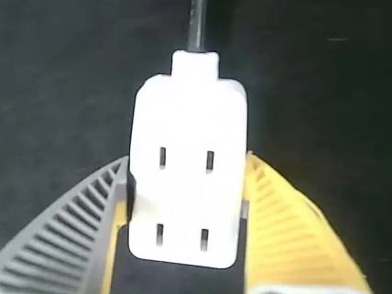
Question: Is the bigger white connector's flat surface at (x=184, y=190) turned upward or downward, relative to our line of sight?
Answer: Down.

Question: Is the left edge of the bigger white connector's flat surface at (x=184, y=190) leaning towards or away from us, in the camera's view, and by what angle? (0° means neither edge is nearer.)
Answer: 6 degrees away.

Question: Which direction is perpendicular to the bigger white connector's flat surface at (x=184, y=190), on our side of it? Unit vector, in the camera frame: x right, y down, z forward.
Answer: [-0.06, 0.29, -0.95]

